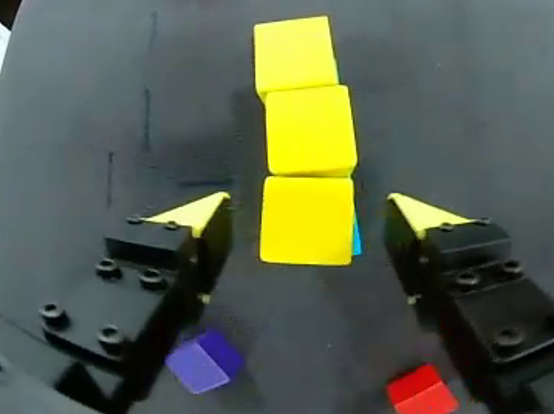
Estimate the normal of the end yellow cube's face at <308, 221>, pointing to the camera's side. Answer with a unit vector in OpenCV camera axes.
(-0.13, 0.02, -0.99)
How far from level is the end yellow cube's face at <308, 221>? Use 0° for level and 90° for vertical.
2°
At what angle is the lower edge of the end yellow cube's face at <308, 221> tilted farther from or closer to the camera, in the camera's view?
farther by 4°
